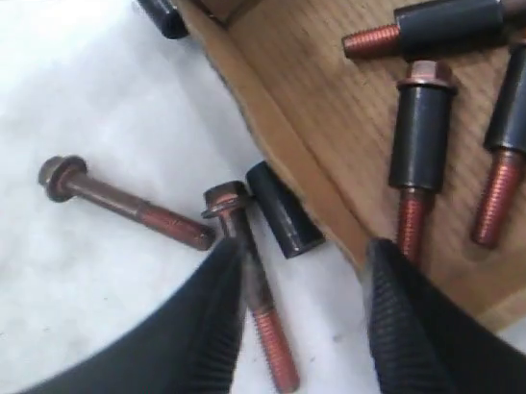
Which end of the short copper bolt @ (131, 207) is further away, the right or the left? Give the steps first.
Ends: left (41, 167); right (213, 243)
Axis, right to left (right, down, forward): x=-0.90, y=-0.38, z=0.23
Result: Left

